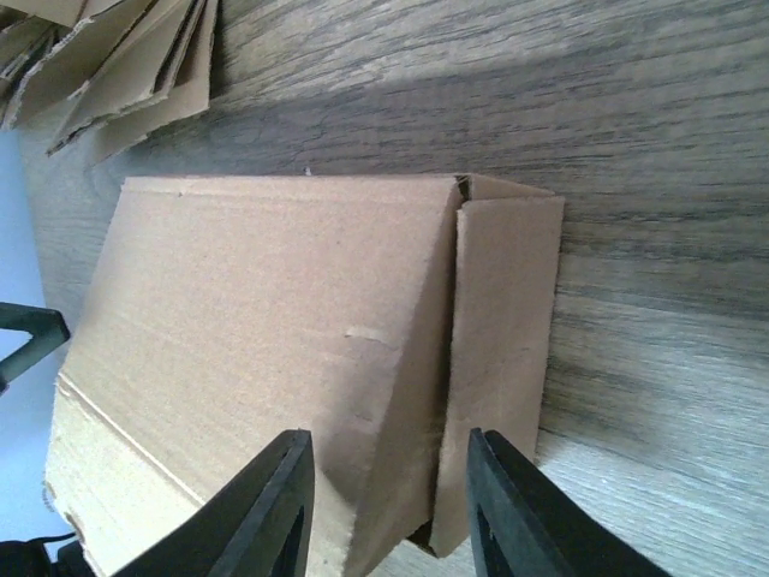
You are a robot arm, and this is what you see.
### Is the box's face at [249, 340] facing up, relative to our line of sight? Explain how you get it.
Normal (right, down, forward): x=-0.62, y=-0.21, z=-0.75
Result: Yep.

